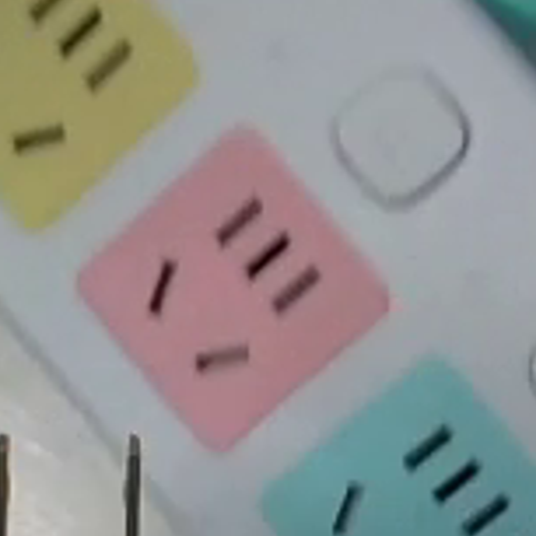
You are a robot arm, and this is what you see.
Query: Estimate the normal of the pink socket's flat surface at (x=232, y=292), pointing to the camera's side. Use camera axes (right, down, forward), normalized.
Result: (-0.12, -0.05, -0.99)
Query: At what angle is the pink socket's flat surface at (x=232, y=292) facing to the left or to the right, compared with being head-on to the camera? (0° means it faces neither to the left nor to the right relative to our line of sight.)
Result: to the left by 8 degrees
